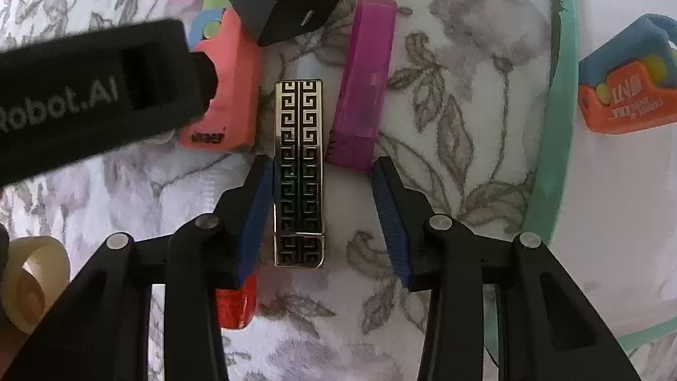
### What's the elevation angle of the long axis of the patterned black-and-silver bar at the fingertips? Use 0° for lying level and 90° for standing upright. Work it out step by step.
Ends: upper (299, 79); lower (299, 268)
Axis, lower to upper (right, down, forward): x=-0.01, y=-1.00, z=-0.05
Up: x=-0.11, y=0.07, z=-0.99
Result: 1°.

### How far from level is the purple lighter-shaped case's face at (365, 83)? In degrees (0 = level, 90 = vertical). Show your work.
Normal (right, down, forward): x=-0.11, y=0.10, z=-0.99
Up: x=-0.11, y=0.07, z=-0.99
Result: 1°.

